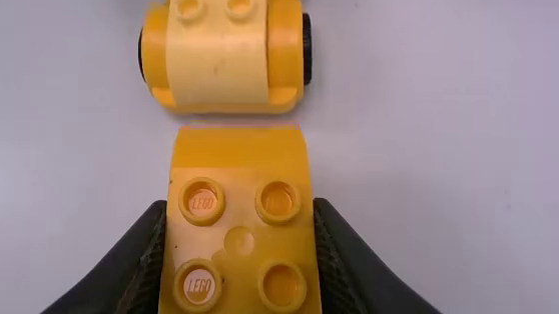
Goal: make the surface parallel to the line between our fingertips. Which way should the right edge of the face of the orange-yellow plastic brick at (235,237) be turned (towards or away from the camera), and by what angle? Turn it 1° away from the camera.
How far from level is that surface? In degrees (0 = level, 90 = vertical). 6°.
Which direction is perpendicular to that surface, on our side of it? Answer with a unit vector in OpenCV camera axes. x=0.06, y=-0.28, z=-0.96
